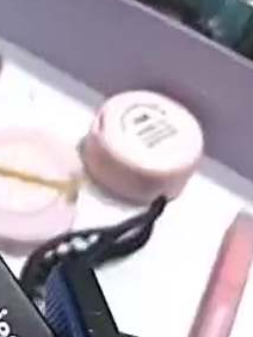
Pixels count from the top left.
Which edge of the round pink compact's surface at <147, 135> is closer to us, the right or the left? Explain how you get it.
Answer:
Normal (right, down, forward): (0.19, -0.63, -0.75)
Result: the left edge
